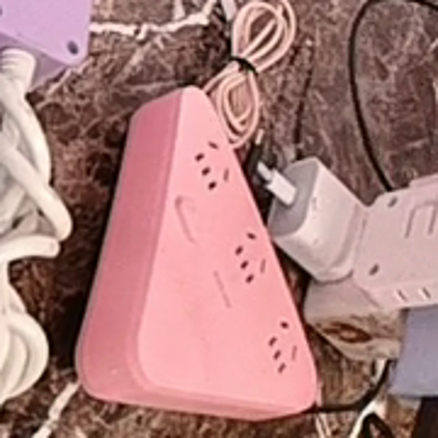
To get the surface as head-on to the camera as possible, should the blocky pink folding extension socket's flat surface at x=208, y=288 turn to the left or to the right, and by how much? Turn it 56° to the left.
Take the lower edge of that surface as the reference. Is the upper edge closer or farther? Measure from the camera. Farther.
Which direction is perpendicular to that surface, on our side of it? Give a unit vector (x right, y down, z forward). (0.81, -0.25, -0.53)
